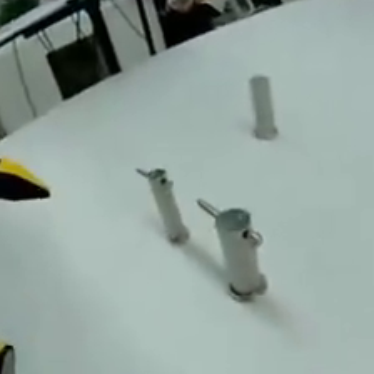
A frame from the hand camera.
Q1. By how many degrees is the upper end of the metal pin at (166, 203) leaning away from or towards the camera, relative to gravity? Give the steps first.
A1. Ends: upper (153, 164); lower (179, 242)
Axis, lower to upper (right, down, forward): x=-0.21, y=-0.77, z=-0.60
Up: x=-0.23, y=-0.77, z=-0.60
Result: 0 degrees

